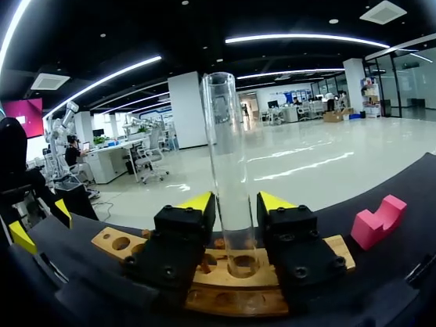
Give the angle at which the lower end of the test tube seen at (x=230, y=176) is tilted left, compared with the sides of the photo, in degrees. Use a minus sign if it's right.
-8
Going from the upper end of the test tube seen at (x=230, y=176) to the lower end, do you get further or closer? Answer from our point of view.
further
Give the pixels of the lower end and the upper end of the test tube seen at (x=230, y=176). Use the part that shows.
(x=246, y=276) and (x=218, y=72)
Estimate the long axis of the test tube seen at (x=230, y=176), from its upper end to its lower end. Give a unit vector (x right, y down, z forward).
x=0.13, y=0.98, z=0.12
